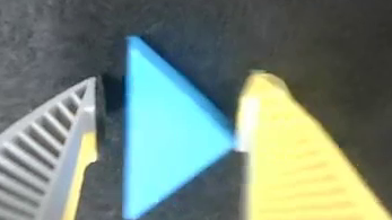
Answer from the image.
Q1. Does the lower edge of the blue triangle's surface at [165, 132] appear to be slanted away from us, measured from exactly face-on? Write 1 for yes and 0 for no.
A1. 1

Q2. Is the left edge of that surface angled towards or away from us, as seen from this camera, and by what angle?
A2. 3° towards us.

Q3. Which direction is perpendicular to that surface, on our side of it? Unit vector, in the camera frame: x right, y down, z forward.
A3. [0.09, 0.61, -0.79]

